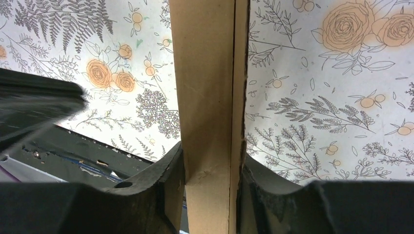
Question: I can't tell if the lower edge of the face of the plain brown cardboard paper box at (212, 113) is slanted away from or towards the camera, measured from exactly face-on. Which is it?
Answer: Away

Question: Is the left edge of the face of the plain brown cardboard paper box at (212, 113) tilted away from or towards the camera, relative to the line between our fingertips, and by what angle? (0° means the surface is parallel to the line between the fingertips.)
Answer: 15 degrees away

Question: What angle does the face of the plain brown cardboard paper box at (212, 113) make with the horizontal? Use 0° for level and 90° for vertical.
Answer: 1 degree

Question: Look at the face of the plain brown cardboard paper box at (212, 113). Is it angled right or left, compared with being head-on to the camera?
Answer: Left

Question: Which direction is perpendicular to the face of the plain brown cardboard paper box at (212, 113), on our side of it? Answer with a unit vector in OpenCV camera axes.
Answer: (-0.28, 0.38, -0.88)

